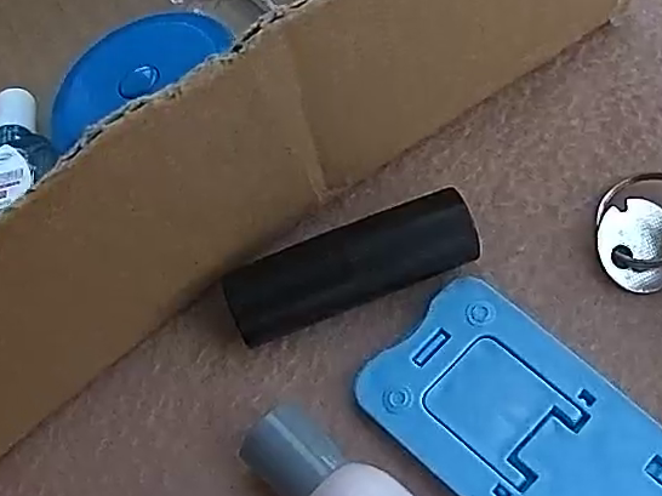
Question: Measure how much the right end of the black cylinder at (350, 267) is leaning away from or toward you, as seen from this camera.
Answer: 2° away from me

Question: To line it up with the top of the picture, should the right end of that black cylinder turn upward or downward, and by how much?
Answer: turn it 22° downward

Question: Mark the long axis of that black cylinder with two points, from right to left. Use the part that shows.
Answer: (474, 220) and (228, 317)

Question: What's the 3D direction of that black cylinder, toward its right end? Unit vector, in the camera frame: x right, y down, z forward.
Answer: [0.93, -0.37, 0.03]

